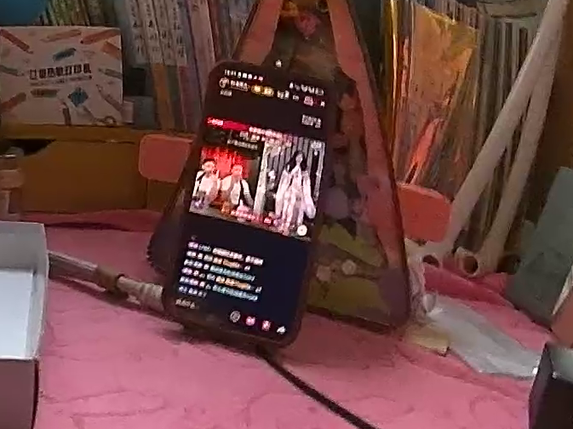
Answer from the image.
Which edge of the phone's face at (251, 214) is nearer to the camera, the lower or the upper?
The lower edge.
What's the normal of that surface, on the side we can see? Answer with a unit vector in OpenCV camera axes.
[0.08, -0.34, -0.94]
